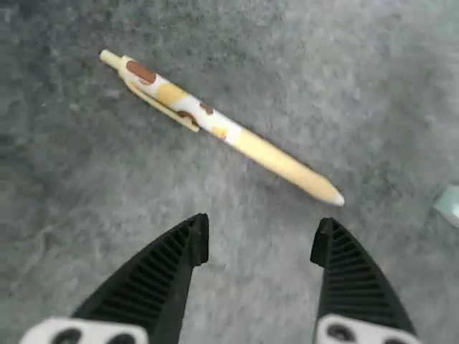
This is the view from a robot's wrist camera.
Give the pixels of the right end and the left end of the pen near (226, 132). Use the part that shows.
(345, 201) and (98, 56)

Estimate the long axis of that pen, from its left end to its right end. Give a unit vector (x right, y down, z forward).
x=0.86, y=0.49, z=0.12

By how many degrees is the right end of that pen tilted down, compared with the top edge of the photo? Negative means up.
31

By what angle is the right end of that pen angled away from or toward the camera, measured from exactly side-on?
3° away from the camera

